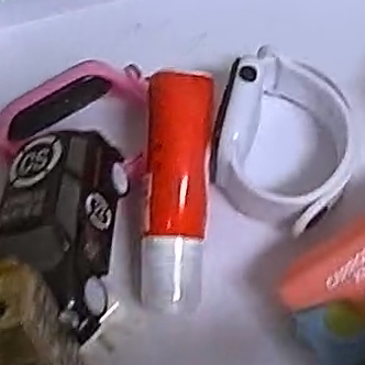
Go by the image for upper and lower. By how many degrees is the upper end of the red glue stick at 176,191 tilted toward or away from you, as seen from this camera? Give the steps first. Ends: upper 186,71; lower 169,310
Axis, lower to upper (right, down, forward): [0.07, -1.00, 0.04]
Result: 2° away.
